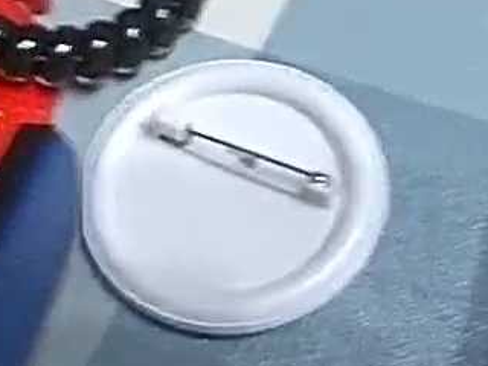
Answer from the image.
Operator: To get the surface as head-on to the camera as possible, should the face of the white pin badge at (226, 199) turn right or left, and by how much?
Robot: turn it 6 degrees right
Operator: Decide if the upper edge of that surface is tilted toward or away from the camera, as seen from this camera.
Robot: away
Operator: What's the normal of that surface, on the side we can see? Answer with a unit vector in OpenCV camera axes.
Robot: (-0.08, -0.46, -0.88)
